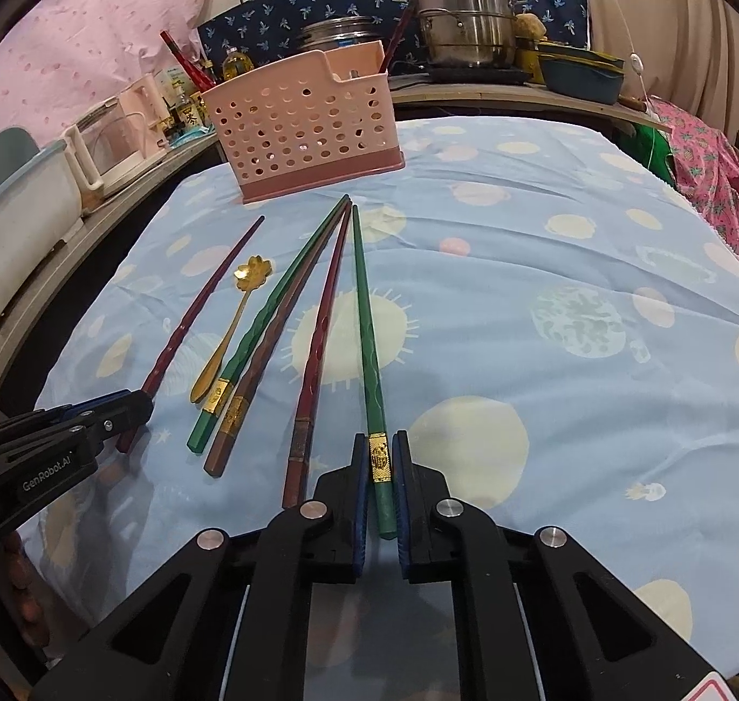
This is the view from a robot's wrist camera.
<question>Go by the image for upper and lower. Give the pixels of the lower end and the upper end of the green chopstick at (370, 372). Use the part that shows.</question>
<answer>(389, 539) and (354, 205)</answer>
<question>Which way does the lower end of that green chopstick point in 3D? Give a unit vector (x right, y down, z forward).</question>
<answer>x=0.08, y=0.74, z=-0.66</answer>
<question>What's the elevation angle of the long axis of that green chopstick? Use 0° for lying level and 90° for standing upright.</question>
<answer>1°</answer>
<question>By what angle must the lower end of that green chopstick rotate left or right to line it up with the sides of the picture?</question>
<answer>turn it 6° left</answer>
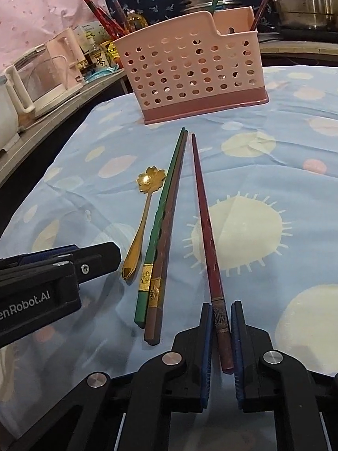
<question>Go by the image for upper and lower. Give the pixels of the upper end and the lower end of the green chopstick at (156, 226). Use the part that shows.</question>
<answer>(184, 127) and (138, 327)</answer>
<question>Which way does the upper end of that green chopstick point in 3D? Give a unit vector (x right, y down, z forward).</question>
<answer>x=0.14, y=-0.73, z=0.67</answer>
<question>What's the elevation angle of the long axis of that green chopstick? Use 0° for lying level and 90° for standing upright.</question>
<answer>1°</answer>
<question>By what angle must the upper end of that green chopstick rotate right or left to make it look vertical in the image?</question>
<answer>turn it 13° left</answer>
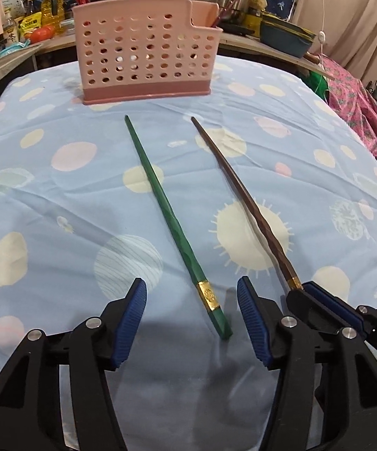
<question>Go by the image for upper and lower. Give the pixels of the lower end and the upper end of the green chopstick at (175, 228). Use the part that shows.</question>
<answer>(228, 338) and (125, 115)</answer>
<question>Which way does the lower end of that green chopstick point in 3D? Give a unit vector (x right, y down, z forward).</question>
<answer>x=0.40, y=0.81, z=-0.43</answer>
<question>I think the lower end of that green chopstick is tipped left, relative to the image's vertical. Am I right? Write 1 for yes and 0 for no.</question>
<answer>0</answer>
